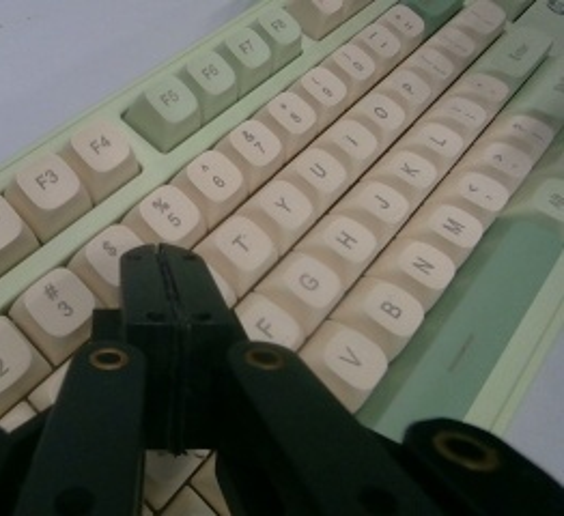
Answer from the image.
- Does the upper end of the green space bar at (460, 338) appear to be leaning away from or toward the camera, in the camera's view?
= away from the camera
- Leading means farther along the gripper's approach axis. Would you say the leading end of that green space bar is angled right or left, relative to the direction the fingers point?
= right
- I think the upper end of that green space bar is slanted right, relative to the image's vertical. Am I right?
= yep
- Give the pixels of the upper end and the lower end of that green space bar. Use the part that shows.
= (546, 226) and (385, 438)
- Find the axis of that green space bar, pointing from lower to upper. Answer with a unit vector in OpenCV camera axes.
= x=0.57, y=-0.54, z=0.62
